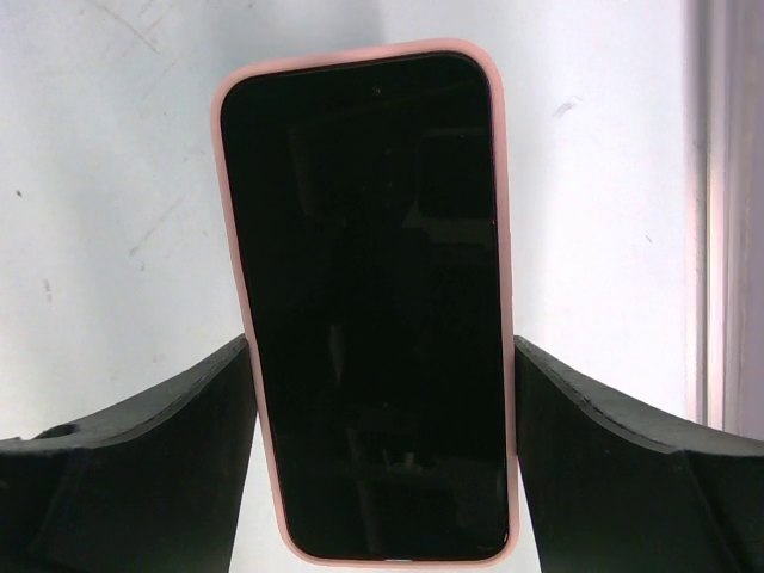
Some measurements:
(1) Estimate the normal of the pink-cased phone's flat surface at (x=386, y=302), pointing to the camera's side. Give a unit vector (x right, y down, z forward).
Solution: [-0.08, 0.17, -0.98]
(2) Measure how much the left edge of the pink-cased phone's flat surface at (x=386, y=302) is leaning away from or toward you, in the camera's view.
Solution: Away from me by 4 degrees
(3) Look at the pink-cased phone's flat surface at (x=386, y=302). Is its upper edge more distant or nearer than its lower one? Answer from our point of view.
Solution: Nearer
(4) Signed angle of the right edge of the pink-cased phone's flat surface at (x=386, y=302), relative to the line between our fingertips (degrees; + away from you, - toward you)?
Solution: -3
